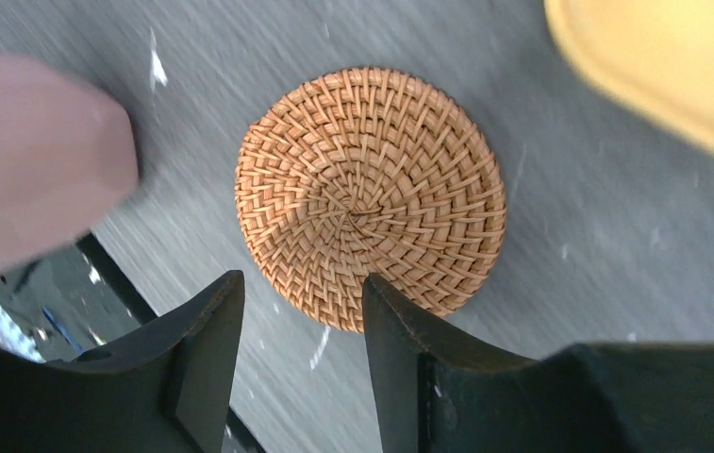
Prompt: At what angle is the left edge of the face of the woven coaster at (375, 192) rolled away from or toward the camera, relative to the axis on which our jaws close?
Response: 24° away

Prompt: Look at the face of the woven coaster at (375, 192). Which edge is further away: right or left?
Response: left

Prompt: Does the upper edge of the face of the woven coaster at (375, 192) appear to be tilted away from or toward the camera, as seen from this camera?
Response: toward

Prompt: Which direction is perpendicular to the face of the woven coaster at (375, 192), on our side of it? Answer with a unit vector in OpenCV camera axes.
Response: x=-0.29, y=0.24, z=-0.92

